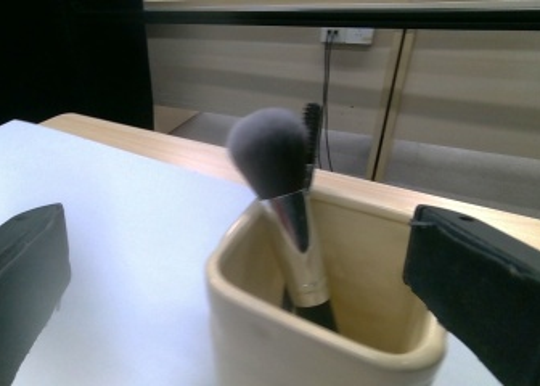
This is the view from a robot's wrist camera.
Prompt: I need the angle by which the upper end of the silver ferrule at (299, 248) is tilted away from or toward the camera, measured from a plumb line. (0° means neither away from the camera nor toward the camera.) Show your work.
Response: Ends: upper (285, 194); lower (313, 306)
Axis, lower to upper (right, down, forward): x=-0.25, y=-0.92, z=-0.30
Up: x=0.02, y=-0.82, z=-0.56
Result: Away from the camera by 14°.

